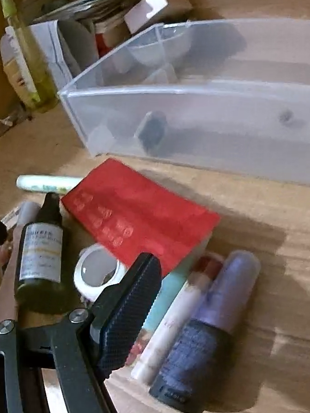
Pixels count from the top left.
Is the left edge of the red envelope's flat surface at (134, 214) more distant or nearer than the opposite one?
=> more distant
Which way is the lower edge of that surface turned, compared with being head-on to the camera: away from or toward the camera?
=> toward the camera
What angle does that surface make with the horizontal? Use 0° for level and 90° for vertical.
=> 4°
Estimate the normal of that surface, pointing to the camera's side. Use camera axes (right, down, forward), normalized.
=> x=-0.34, y=-0.67, z=-0.66
